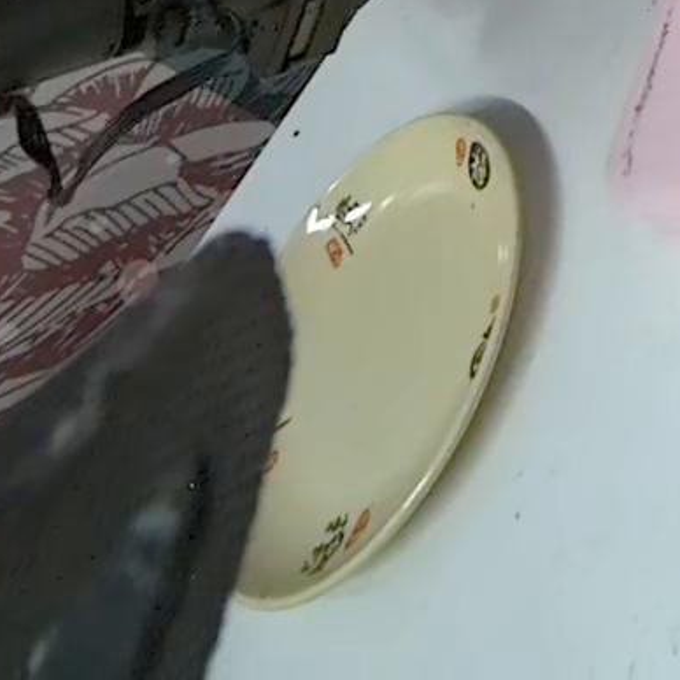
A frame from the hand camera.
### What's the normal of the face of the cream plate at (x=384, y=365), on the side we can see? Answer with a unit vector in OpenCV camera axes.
(-0.76, -0.34, -0.55)

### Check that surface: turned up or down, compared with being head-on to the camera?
up

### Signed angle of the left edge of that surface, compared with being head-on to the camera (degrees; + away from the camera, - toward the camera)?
52

